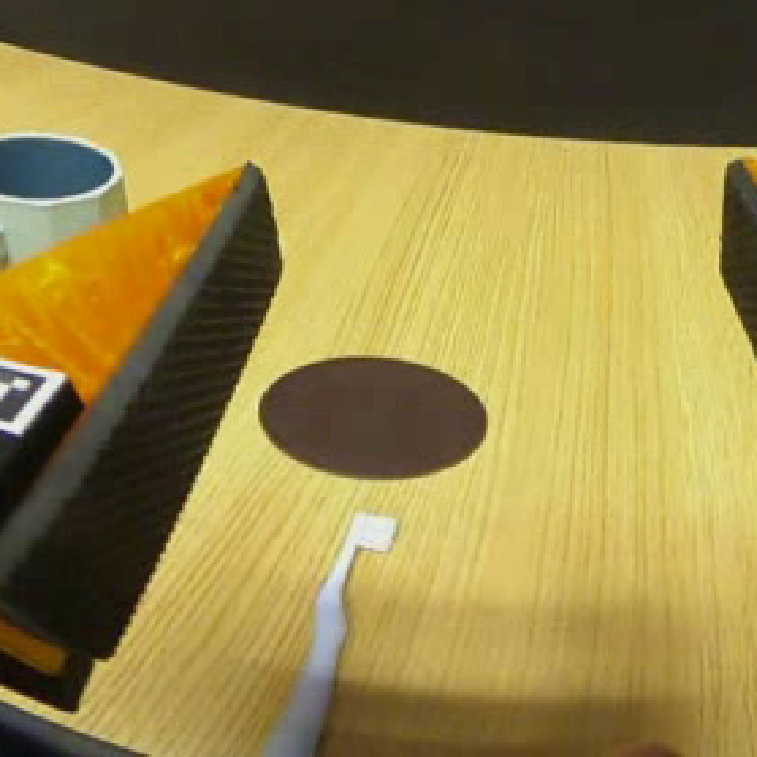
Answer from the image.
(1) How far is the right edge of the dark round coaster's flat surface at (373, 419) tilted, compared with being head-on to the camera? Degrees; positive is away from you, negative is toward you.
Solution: 4
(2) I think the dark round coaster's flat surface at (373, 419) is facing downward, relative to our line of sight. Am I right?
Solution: nope
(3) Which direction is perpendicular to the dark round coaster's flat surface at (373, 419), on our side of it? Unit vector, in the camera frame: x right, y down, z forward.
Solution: [0.06, -0.71, -0.70]
